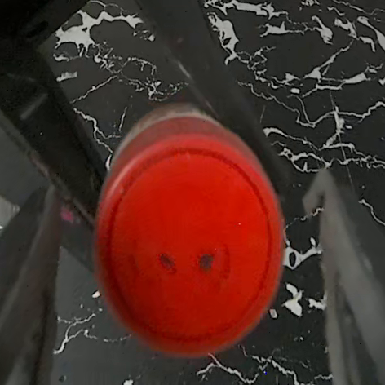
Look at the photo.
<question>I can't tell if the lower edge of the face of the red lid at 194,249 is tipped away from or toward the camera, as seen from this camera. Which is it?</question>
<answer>Away</answer>
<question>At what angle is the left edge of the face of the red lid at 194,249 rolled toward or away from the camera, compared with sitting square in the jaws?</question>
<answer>Toward by 1 deg</answer>
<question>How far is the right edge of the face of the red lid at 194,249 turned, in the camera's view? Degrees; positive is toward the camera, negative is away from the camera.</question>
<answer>-1</answer>
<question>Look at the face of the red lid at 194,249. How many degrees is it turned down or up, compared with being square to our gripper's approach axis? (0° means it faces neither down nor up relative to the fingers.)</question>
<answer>Up by 29 deg</answer>
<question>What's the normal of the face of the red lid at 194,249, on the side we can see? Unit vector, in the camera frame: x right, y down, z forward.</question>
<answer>[0.02, 0.40, -0.92]</answer>
